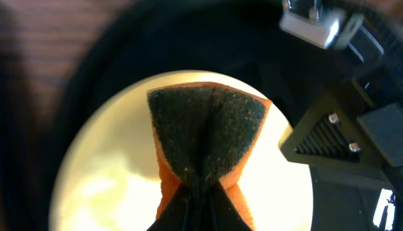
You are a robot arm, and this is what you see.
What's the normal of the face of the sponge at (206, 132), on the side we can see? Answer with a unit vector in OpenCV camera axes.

[-0.03, -0.14, -0.99]

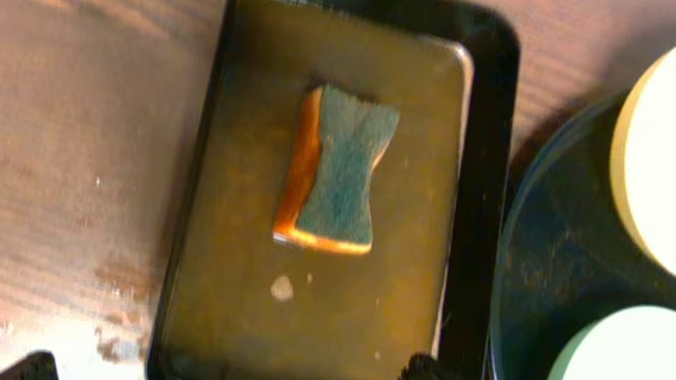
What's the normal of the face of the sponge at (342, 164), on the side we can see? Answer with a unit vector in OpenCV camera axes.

[0.35, -0.17, -0.92]

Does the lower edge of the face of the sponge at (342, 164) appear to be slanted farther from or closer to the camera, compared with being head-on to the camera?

closer

